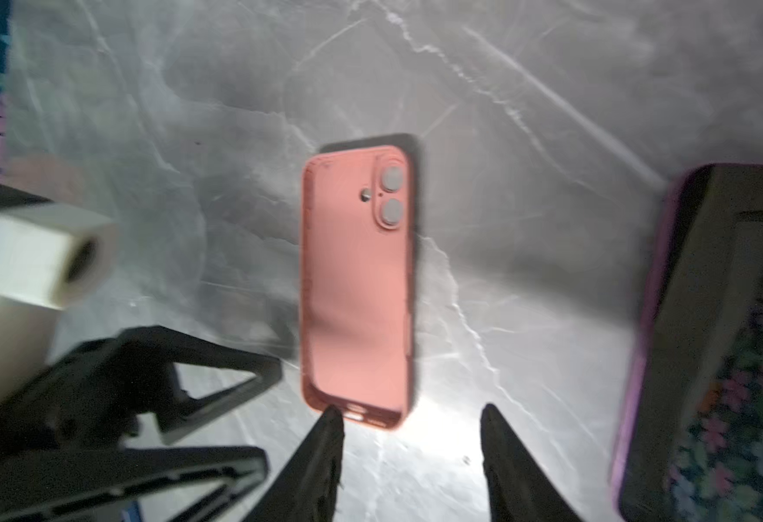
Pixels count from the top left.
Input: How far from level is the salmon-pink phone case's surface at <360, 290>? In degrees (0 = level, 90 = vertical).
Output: 1°
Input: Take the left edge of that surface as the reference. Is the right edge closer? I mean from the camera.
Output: Yes
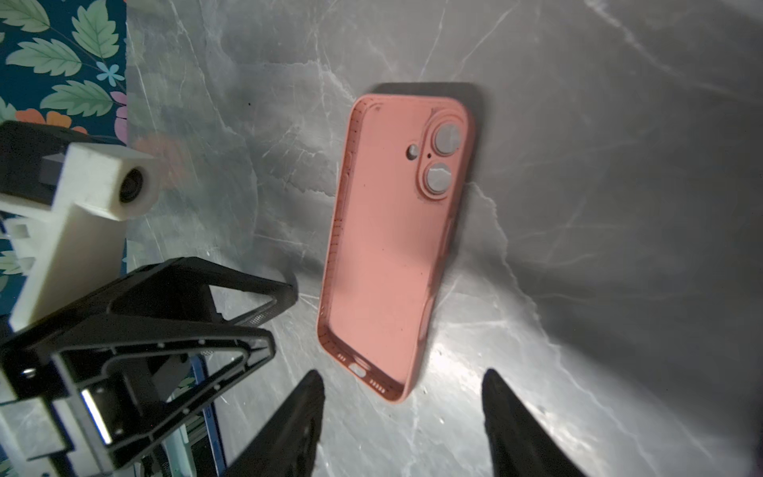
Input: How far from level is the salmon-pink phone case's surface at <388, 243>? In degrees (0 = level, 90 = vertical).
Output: 1°
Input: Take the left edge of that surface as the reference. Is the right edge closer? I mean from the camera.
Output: Yes
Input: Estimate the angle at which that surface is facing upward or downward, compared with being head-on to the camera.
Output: 7° downward
